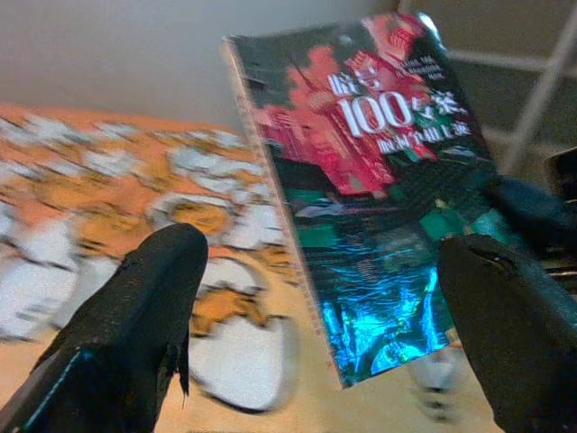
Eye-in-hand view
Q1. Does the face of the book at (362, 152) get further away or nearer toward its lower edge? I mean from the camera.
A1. nearer

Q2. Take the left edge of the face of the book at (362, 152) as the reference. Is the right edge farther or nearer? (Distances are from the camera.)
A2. farther

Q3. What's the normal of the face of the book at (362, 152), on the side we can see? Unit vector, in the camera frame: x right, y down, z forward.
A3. [0.19, -0.24, -0.95]

